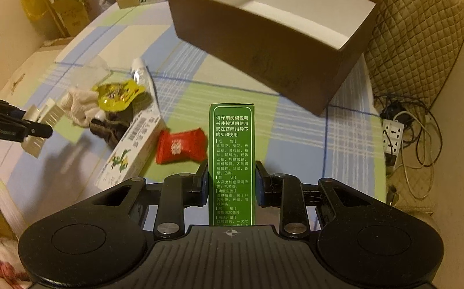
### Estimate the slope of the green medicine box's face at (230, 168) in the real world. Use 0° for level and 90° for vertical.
25°

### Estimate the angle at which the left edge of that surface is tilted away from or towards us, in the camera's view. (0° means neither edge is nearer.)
towards by 3°

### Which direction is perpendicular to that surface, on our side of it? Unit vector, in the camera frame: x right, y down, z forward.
x=0.05, y=-0.08, z=-1.00

